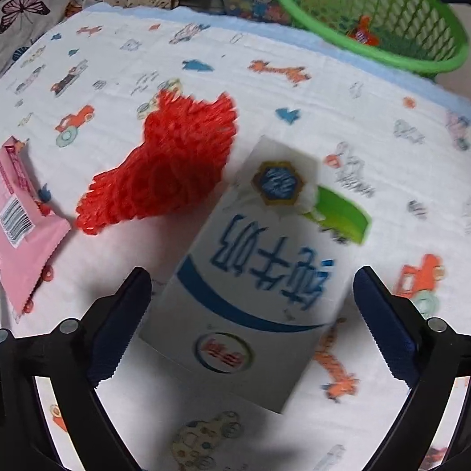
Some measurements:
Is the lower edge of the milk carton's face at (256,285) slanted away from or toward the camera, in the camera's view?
toward
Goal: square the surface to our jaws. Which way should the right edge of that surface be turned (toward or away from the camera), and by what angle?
turn it 1° away from the camera
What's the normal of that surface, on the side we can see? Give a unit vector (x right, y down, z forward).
x=-0.06, y=-0.32, z=-0.95
